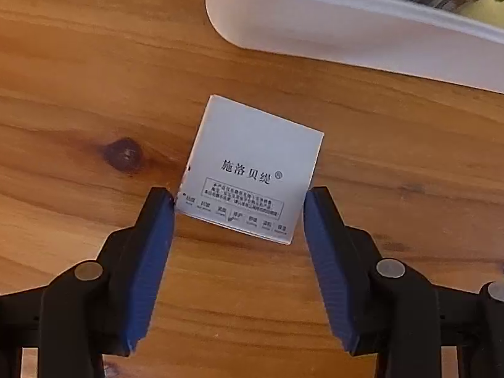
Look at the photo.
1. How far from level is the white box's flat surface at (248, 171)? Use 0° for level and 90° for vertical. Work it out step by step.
Normal (right, down, forward): (0.14, 0.02, -0.99)
Up: (0.18, 0.10, -0.98)
Result: 5°
